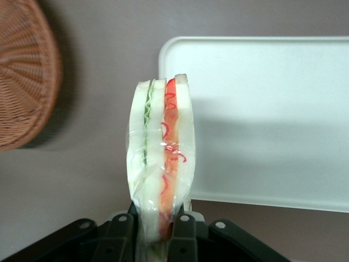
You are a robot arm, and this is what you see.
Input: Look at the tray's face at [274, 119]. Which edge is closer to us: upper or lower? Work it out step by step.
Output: Normal (right, down, forward): x=-0.14, y=0.26, z=-0.96
Result: upper
